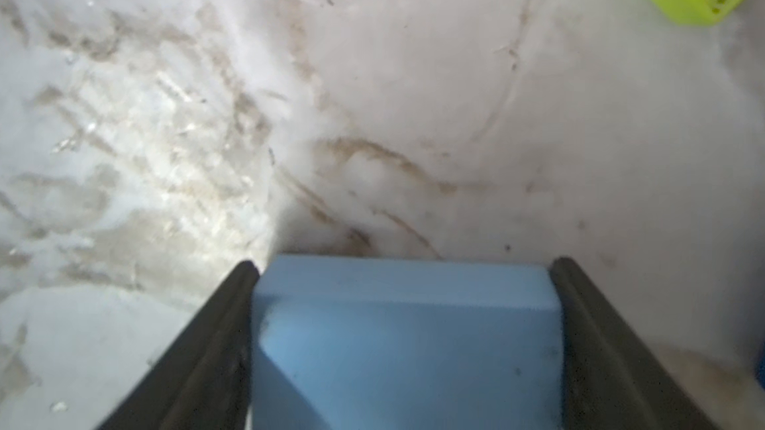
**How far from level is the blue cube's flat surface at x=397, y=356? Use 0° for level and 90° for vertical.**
5°

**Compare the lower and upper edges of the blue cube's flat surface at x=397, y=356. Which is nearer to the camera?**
Upper

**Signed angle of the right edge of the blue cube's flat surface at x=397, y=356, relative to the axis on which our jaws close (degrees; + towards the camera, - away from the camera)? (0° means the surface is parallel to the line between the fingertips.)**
0

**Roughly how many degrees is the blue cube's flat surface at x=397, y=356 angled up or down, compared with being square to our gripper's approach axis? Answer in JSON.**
{"direction": "up", "degrees": 29}

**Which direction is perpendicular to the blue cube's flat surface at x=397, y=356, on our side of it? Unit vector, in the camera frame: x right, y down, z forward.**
(-0.04, 0.33, -0.94)

